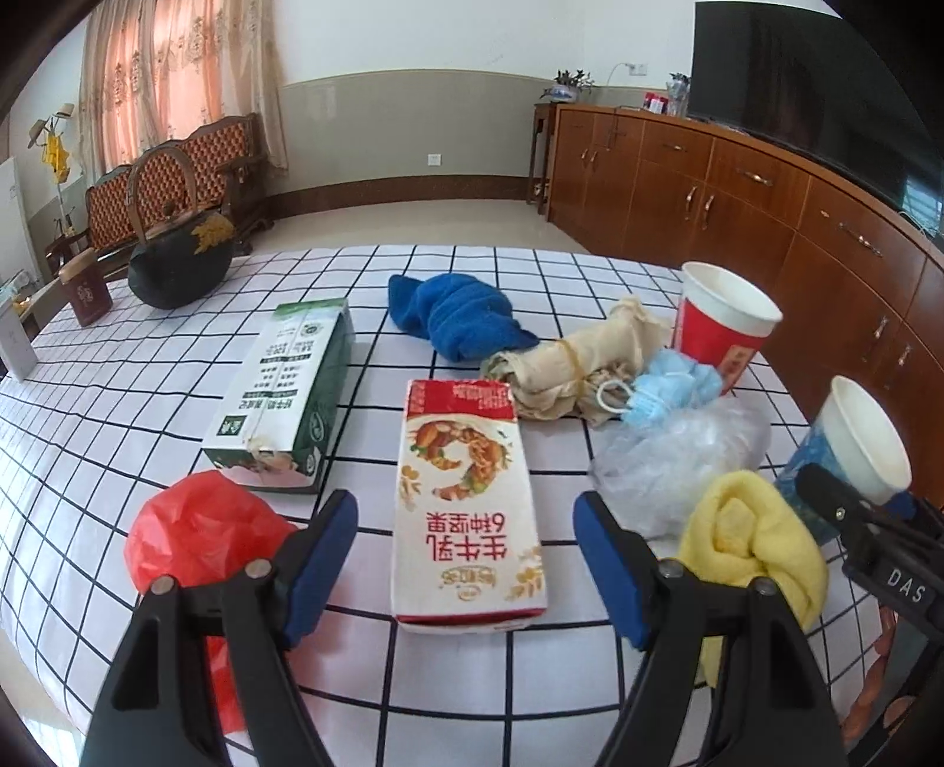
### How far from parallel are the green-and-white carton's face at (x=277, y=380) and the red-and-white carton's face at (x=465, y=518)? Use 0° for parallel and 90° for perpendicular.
2°.

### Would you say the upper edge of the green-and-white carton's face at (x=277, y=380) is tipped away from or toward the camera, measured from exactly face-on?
Away from the camera.

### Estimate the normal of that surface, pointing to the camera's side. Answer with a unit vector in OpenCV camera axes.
x=0.03, y=-0.73, z=-0.68

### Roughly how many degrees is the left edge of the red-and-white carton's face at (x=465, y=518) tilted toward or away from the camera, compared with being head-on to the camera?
4° toward the camera.

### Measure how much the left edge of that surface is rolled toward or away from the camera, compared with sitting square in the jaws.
2° toward the camera.

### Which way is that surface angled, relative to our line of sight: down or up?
Up.

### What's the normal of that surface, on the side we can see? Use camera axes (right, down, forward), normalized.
x=0.07, y=-0.75, z=-0.66

